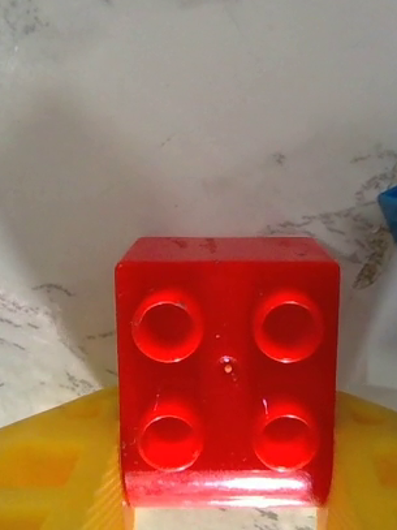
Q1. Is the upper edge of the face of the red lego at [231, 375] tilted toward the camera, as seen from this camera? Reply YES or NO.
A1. YES

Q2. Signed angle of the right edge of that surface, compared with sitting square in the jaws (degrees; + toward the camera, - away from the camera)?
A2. -1

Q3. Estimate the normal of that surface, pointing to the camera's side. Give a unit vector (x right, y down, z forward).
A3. [-0.05, 0.23, -0.97]

